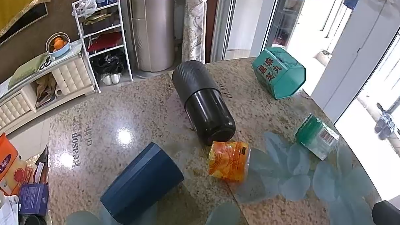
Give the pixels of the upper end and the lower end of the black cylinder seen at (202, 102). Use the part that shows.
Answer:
(183, 62) and (220, 143)
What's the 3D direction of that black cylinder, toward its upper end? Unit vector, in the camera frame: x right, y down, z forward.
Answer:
(-0.34, -0.78, 0.53)
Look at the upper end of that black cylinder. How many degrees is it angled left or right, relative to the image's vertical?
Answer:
left by 24 degrees
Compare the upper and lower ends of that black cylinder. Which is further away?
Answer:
upper
